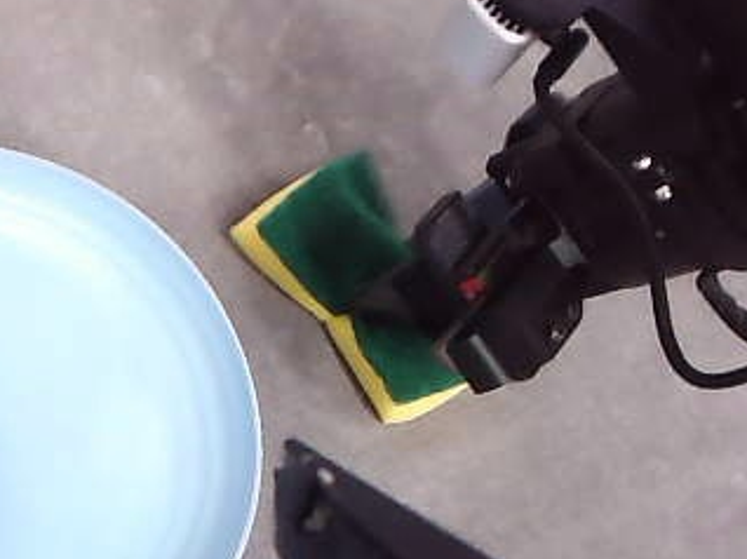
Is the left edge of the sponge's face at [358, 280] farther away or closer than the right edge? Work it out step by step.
Normal (right, down, forward): (-0.22, 0.02, -0.98)
Result: Farther away
